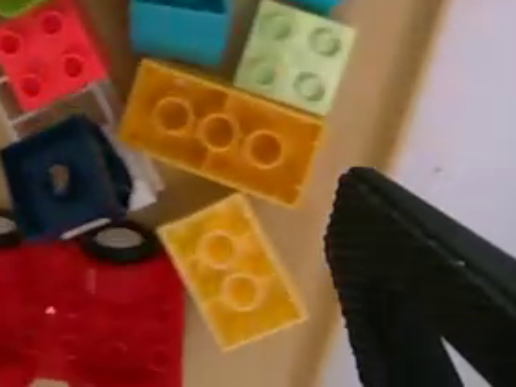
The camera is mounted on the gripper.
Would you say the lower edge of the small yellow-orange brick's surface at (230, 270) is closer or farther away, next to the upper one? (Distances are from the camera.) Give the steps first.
Normal (right, down, forward): [0.08, 0.30, -0.95]
Result: Farther away.
